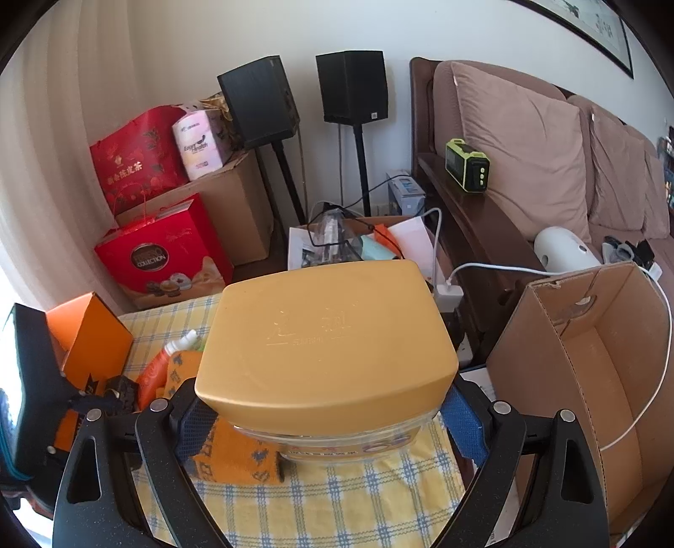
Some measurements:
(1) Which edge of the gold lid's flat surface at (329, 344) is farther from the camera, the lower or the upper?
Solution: Upper
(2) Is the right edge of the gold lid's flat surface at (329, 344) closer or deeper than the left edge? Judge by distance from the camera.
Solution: Closer
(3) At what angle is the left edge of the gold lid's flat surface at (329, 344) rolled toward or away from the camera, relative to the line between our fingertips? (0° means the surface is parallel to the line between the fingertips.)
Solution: 8° away
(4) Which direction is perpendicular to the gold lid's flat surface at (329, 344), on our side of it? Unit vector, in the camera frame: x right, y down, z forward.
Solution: [-0.11, -0.72, -0.69]
